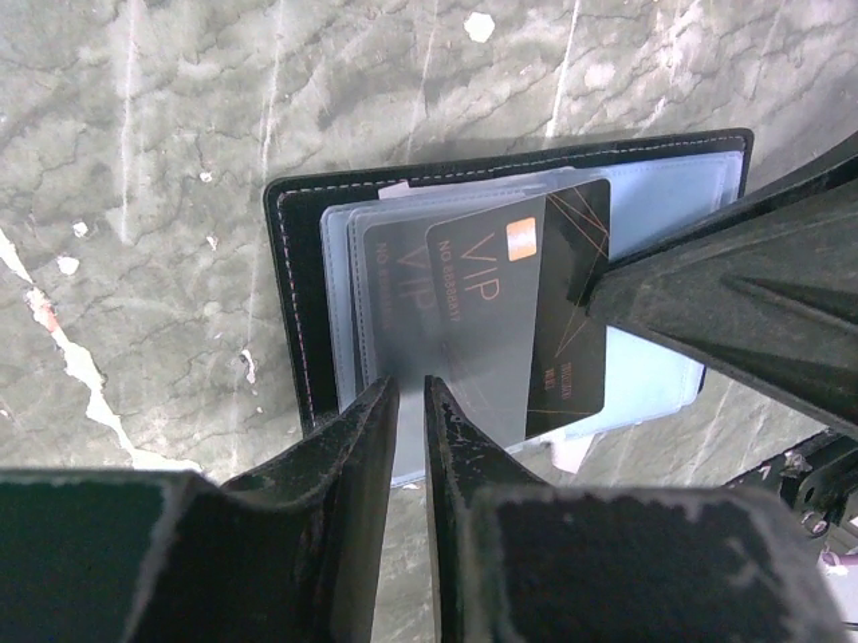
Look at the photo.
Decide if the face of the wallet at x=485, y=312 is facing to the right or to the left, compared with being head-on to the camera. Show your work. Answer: Normal (right, down, forward): (0.31, 0.45, -0.84)
Result: right
